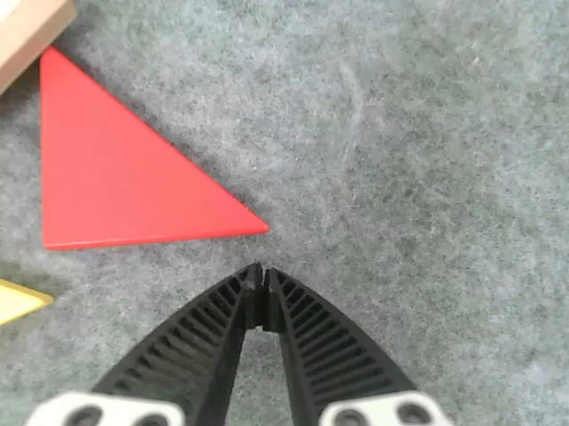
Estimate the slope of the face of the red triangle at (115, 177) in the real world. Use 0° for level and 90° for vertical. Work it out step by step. Normal (right, down, forward): (0.10, -0.11, -0.99)
Up: (0.11, -0.10, -0.99)
Result: 0°.
